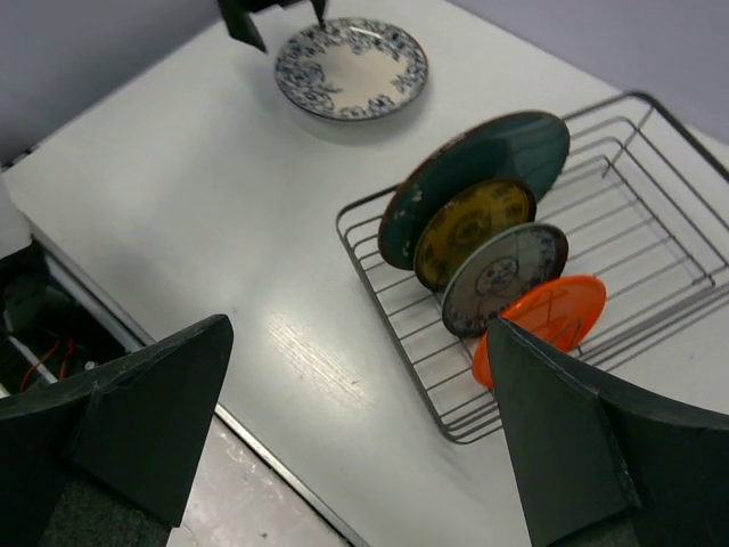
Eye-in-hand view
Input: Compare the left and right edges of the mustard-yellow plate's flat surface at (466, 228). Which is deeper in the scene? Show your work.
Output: Normal (right, down, forward): [0.37, 0.61, -0.70]
Result: Right
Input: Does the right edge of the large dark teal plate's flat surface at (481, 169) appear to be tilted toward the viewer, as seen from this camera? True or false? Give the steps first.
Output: Normal (right, down, forward): [0.38, 0.79, -0.48]
Result: False
